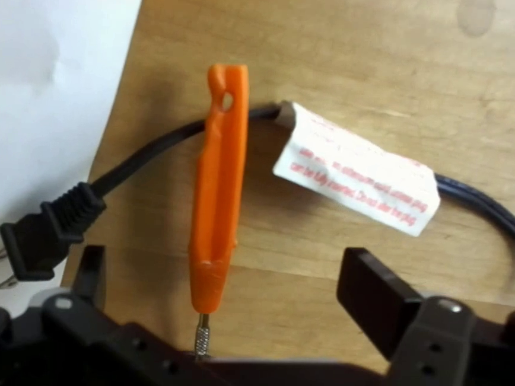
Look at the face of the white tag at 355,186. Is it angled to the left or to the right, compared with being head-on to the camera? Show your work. Normal (right, down, forward): (0.33, 0.29, -0.90)
Result: Right.
